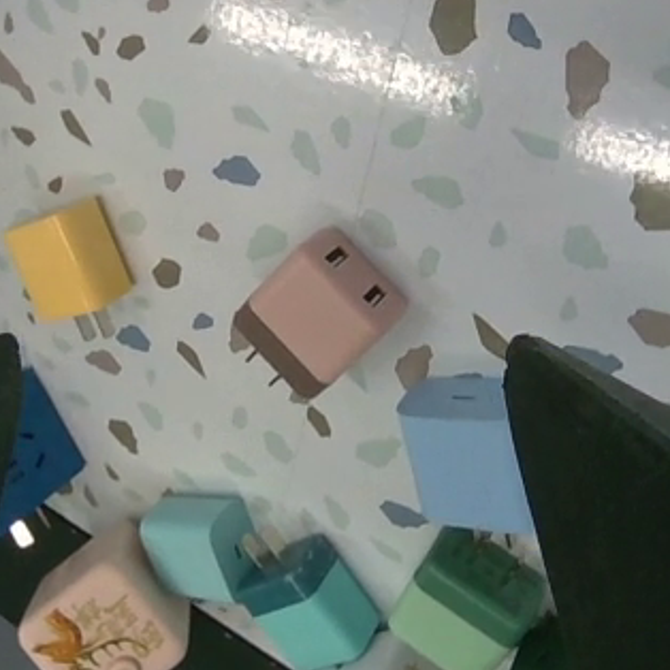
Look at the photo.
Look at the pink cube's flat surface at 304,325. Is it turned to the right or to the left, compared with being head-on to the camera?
left
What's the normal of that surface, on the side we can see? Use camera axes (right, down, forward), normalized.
[-0.43, 0.40, -0.81]
